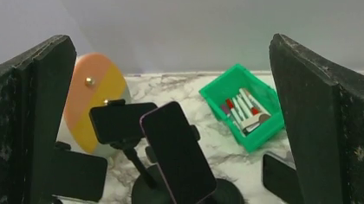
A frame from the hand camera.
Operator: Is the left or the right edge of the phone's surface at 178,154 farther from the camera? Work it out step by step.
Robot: Normal (right, down, forward): x=0.32, y=-0.13, z=-0.94
Result: Right.
